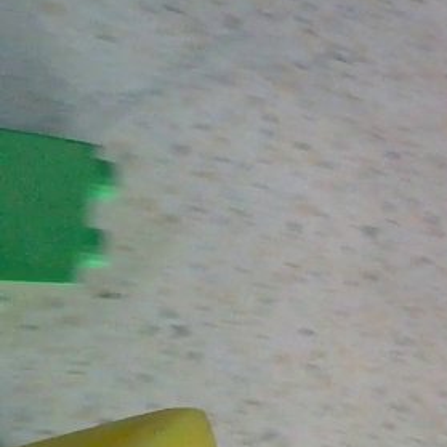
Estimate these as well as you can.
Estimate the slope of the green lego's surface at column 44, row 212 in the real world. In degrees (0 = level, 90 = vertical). 1°
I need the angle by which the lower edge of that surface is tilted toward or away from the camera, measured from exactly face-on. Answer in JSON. {"direction": "away", "degrees": 4}
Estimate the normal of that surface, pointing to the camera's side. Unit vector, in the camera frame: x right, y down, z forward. (0.33, 0.09, -0.94)
